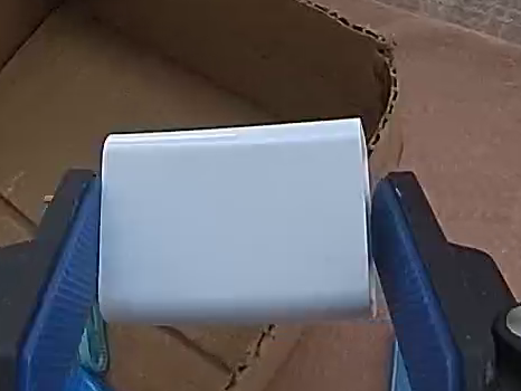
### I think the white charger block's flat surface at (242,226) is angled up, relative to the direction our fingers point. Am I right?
Yep.

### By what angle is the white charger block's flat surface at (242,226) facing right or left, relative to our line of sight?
7° left.

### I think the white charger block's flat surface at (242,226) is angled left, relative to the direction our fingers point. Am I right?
Yep.

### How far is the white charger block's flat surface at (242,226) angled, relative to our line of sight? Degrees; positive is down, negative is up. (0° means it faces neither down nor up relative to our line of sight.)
-8

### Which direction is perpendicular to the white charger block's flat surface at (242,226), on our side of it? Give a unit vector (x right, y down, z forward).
(-0.09, -0.17, -0.98)

